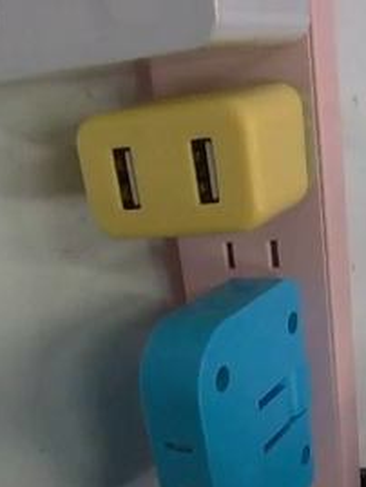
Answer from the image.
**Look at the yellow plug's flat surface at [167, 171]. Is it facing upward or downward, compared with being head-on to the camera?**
down

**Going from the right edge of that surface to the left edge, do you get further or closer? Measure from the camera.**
further

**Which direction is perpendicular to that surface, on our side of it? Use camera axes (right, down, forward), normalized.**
x=-0.42, y=0.26, z=-0.87

